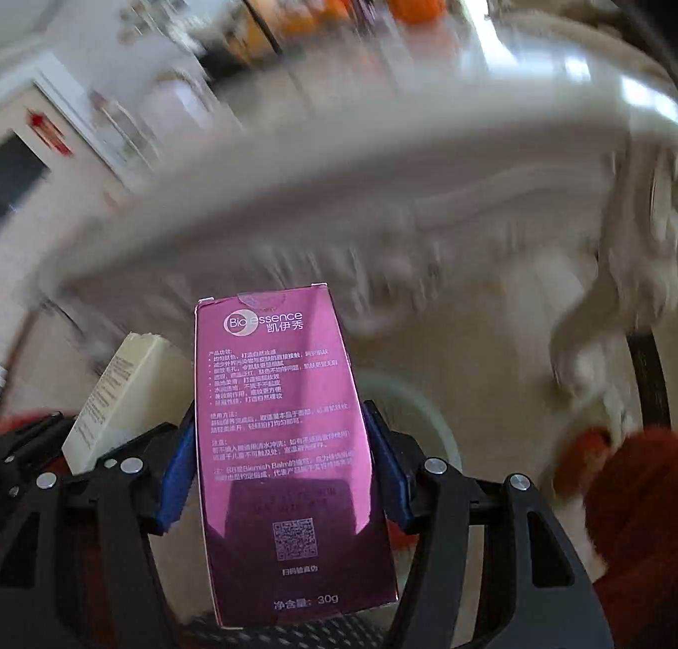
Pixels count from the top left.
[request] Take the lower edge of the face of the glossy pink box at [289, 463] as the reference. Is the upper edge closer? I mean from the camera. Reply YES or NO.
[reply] NO
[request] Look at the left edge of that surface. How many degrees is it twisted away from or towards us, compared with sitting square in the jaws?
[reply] 2 degrees away
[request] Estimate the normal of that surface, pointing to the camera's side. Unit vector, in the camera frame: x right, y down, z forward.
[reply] x=0.12, y=-0.60, z=-0.79
